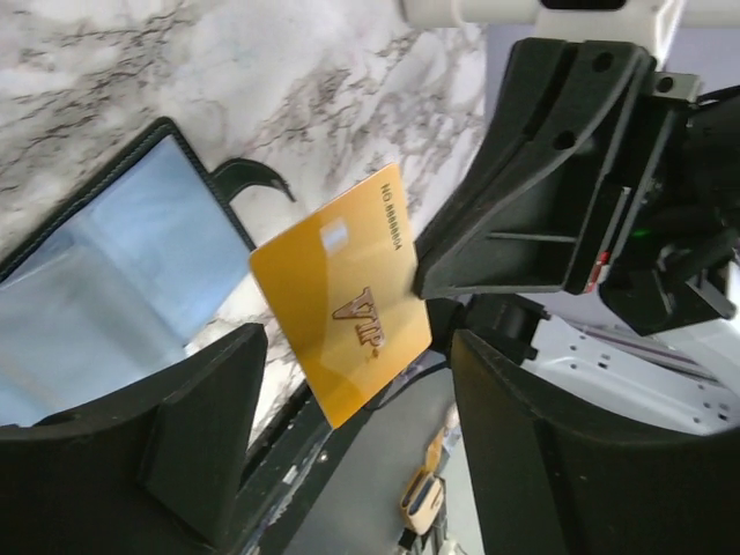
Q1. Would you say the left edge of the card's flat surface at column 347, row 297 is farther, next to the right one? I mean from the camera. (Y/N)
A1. N

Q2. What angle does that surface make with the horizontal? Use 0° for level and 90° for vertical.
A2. 18 degrees

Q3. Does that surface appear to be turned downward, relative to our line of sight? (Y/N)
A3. Y

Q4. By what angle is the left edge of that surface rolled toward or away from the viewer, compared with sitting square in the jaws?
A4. Toward the viewer by 41 degrees

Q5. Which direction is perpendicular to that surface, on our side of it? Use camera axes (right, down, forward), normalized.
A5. [0.65, 0.36, -0.67]

